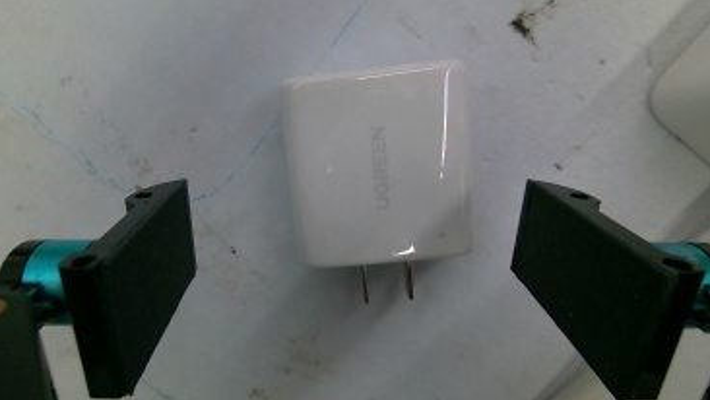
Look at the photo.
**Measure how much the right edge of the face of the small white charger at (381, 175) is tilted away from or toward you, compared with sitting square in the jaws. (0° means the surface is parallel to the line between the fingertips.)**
toward me by 4 deg

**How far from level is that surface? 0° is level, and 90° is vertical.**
1 deg

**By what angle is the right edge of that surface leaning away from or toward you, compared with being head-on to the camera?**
away from me by 5 deg

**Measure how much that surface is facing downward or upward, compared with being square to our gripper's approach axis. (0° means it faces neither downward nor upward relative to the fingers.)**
upward by 9 deg

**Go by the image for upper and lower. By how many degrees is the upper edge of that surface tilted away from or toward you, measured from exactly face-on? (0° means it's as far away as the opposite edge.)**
toward me by 5 deg

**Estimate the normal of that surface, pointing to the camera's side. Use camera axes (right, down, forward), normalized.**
(0.03, 0.15, -0.99)

